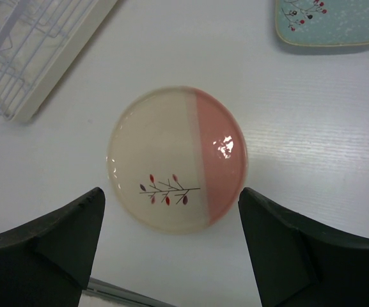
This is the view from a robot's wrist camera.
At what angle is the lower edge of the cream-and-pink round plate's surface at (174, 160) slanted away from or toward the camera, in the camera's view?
0 deg

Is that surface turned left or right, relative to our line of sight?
left

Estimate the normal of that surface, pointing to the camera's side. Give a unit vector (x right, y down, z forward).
(-0.30, -0.02, -0.95)

